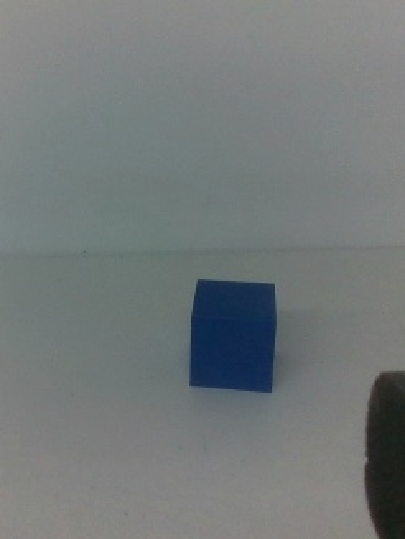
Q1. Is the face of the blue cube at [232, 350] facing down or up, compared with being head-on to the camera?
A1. Down

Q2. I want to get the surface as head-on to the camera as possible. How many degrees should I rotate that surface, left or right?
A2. Turn it right by 6 degrees

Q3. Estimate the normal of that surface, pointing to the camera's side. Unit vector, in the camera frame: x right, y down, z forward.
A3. x=-0.12, y=0.42, z=-0.90

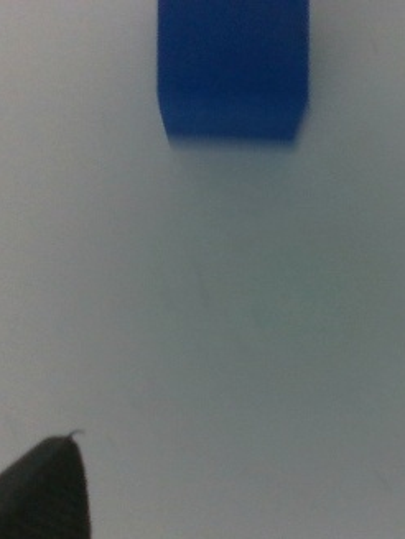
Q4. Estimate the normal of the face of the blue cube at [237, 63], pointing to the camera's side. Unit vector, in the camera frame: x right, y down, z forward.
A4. x=-0.04, y=-0.02, z=-1.00

